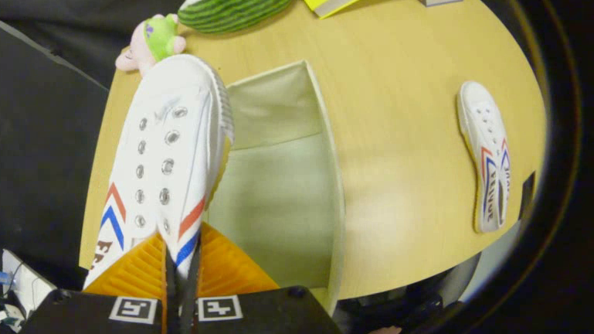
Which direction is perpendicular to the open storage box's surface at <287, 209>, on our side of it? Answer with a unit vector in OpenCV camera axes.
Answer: x=-0.18, y=-0.27, z=-0.95
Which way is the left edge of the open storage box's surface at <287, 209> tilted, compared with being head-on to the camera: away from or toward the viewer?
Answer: away from the viewer
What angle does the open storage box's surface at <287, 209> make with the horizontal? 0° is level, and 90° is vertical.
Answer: 0°
